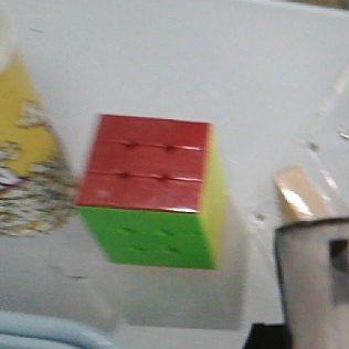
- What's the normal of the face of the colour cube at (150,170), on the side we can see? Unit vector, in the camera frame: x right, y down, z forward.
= [-0.13, -0.58, -0.80]
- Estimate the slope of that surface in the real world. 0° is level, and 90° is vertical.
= 0°.
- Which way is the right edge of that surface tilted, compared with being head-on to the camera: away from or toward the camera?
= Toward.
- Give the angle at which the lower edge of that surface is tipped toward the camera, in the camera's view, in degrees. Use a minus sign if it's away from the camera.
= 37
